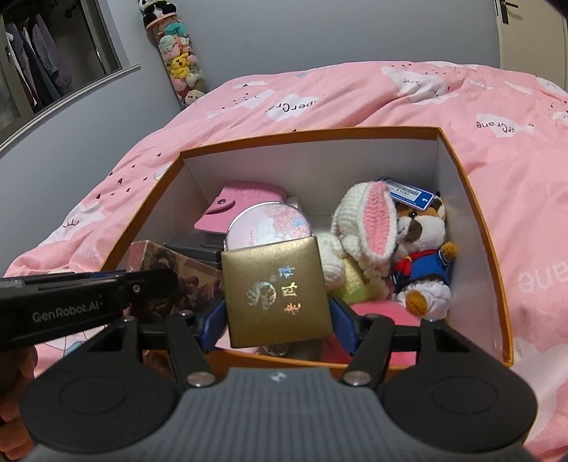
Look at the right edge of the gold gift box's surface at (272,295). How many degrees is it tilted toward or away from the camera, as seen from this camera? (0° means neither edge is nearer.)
7 degrees toward
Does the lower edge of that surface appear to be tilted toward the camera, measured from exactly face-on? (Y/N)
Y
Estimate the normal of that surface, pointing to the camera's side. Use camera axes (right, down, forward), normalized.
(-0.08, -0.40, -0.91)
